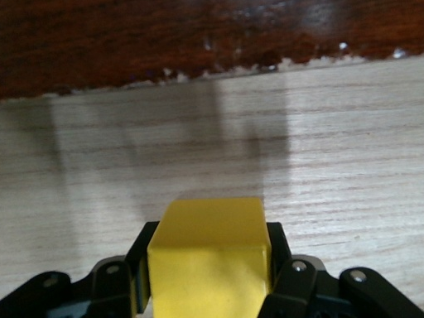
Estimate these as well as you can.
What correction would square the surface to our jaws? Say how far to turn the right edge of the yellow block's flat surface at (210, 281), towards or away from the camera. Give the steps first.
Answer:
Normal (right, down, forward): x=-0.06, y=0.27, z=-0.96
Line between the fingertips: x=1.00, y=-0.01, z=-0.06
Result: 0 deg
